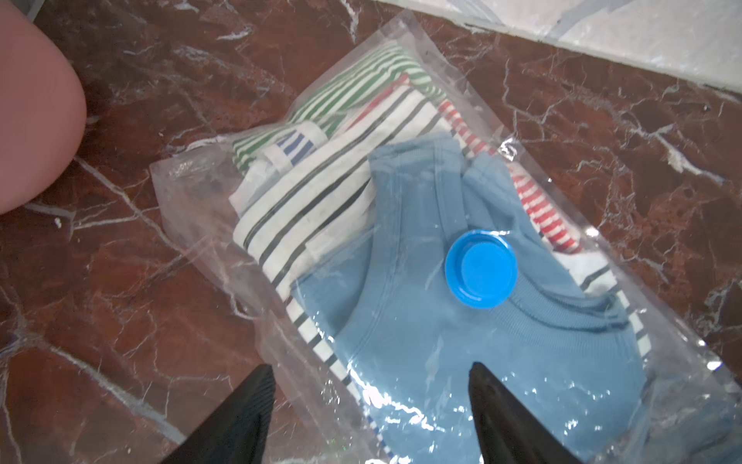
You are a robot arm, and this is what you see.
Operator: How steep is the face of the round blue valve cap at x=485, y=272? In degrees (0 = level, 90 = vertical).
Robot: 6°.
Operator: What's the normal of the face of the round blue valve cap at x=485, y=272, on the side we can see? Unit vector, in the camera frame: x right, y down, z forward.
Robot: (0.04, -0.10, -0.99)
